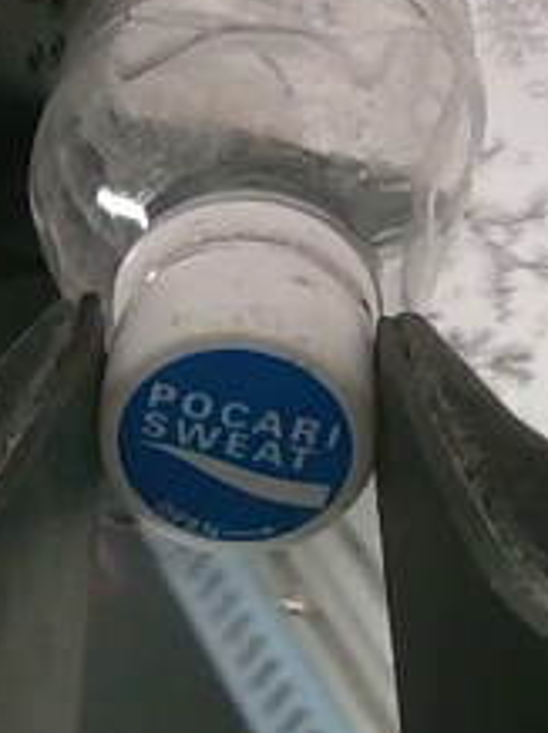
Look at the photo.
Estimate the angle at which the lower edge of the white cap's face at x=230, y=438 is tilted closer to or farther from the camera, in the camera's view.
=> farther from the camera by 35°
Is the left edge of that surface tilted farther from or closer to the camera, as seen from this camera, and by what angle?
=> farther from the camera by 5°
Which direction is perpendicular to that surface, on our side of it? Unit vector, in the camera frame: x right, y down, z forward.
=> [-0.04, 0.52, -0.85]
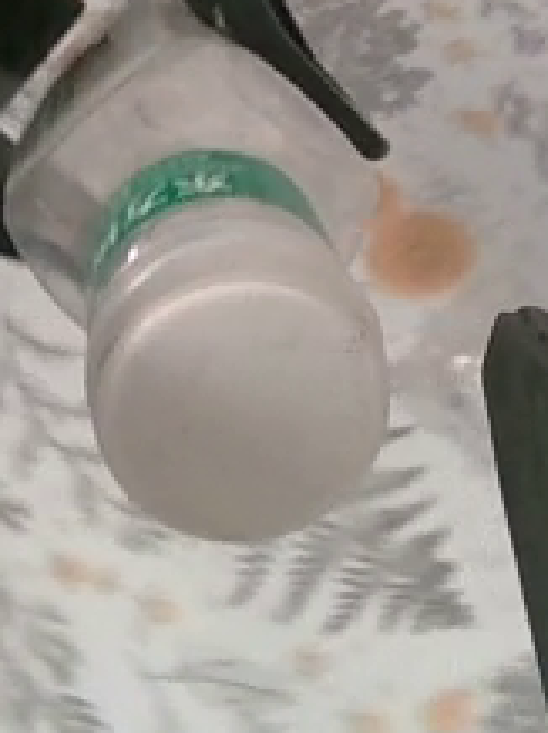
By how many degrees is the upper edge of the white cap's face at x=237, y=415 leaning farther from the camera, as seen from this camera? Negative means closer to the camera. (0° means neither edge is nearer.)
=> -25
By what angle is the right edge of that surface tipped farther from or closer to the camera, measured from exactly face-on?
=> farther from the camera by 6°
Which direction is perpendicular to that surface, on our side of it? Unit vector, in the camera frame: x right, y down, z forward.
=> [0.13, 0.39, -0.91]
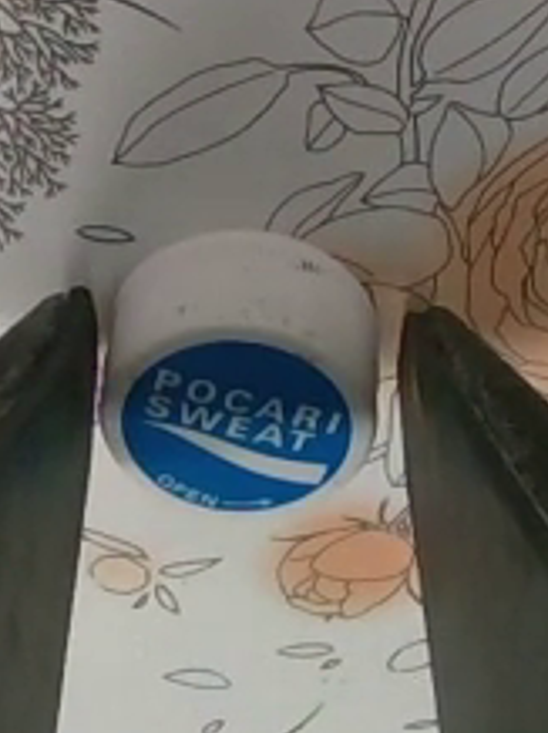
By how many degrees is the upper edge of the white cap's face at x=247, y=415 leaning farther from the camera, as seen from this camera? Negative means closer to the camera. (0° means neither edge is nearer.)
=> -41
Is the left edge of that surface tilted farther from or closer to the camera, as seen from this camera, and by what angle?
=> farther from the camera by 3°
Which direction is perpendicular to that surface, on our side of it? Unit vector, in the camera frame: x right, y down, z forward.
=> [-0.02, 0.63, -0.78]
